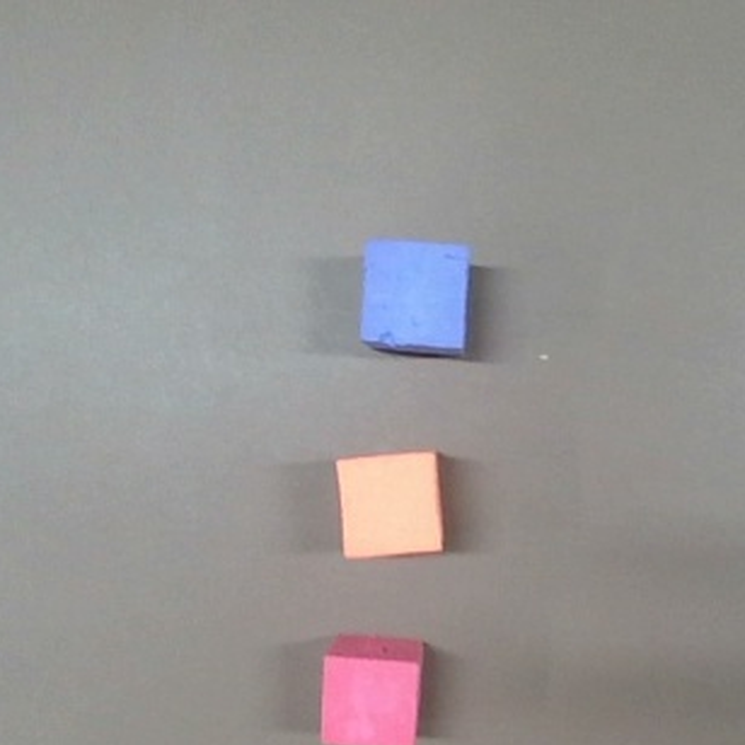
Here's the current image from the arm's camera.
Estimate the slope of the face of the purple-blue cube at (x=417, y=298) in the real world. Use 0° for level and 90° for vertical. 1 degree
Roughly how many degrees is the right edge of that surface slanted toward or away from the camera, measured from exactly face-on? Toward by 3 degrees
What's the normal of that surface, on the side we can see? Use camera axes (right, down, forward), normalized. (-0.10, -0.07, -0.99)
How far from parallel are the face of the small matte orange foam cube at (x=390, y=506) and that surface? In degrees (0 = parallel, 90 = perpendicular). 2 degrees
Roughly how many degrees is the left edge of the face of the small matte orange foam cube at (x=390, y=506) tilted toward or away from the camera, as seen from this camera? Away by 5 degrees
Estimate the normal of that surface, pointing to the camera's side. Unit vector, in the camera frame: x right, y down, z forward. (-0.11, -0.02, -0.99)
